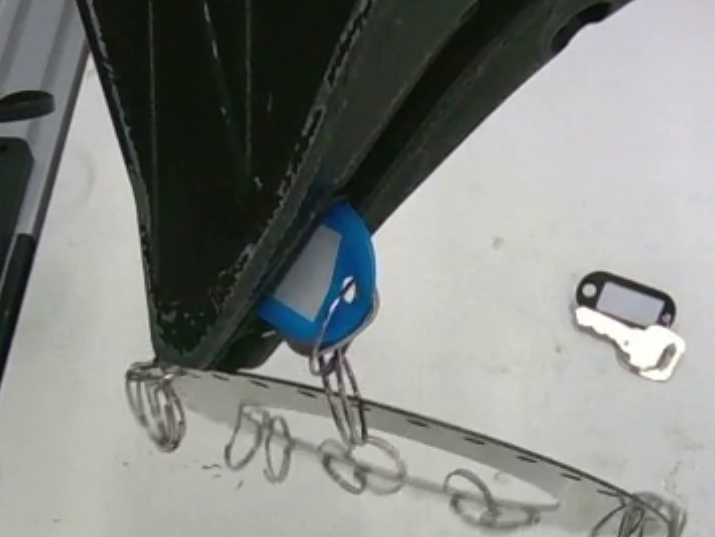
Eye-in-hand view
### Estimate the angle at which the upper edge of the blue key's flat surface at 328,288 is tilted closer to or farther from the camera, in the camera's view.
8° closer to the camera.

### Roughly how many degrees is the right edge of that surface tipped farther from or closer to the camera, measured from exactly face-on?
29° closer to the camera.

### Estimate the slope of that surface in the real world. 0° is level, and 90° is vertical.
53°.

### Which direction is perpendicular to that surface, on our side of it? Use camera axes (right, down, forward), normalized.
(-0.46, 0.11, -0.88)

